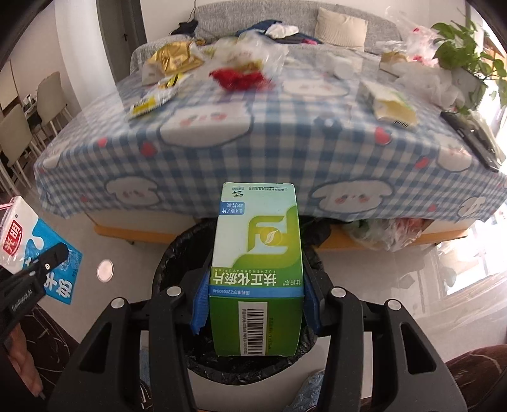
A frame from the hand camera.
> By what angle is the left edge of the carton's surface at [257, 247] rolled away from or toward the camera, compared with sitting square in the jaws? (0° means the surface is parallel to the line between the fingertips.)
0 degrees
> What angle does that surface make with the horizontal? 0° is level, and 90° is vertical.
3 degrees
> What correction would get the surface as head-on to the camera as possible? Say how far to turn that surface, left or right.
0 degrees
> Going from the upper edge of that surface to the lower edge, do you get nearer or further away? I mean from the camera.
nearer
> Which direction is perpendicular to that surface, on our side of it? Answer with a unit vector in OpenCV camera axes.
(-0.02, -0.57, -0.82)
